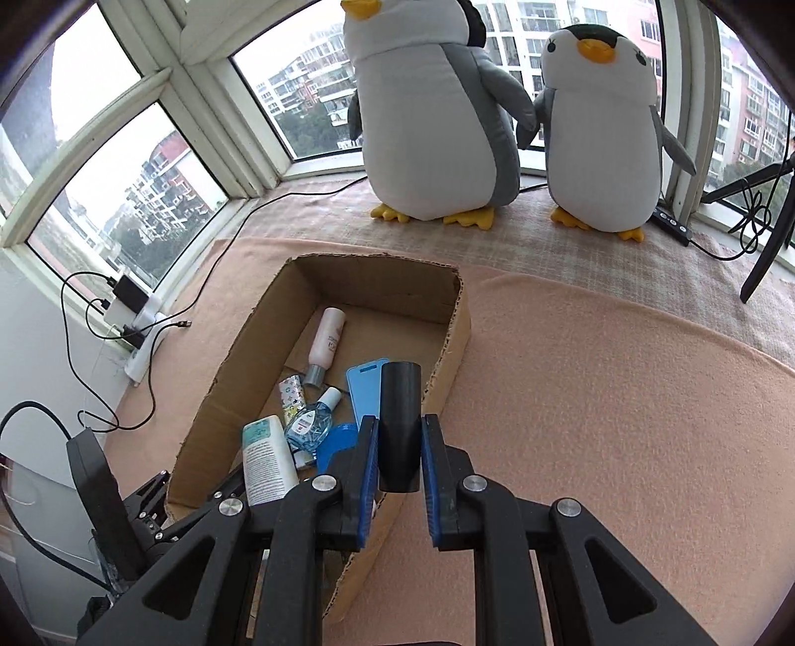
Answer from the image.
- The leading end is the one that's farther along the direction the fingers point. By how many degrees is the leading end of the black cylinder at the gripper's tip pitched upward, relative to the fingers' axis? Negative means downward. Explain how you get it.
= Ends: upper column 405, row 361; lower column 396, row 492
Axis, lower to upper (right, down, forward): [0.07, -0.94, 0.34]
Fingers: [0.00, -0.19, 0.98]
Result: 59
